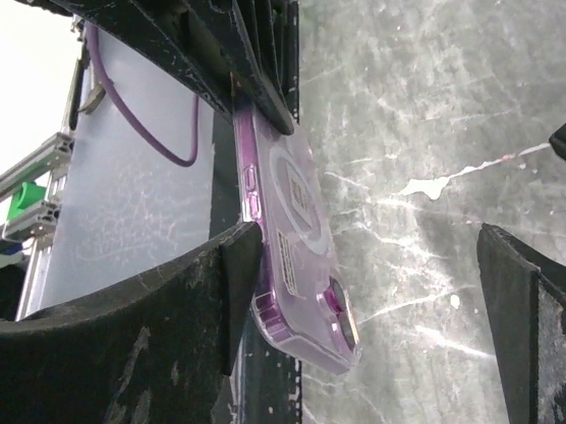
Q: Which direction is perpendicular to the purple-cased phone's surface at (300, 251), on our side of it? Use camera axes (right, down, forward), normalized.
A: x=0.85, y=-0.40, z=-0.35
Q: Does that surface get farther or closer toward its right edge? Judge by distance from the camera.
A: farther
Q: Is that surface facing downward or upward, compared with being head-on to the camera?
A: up
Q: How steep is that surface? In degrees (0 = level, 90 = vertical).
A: 73 degrees
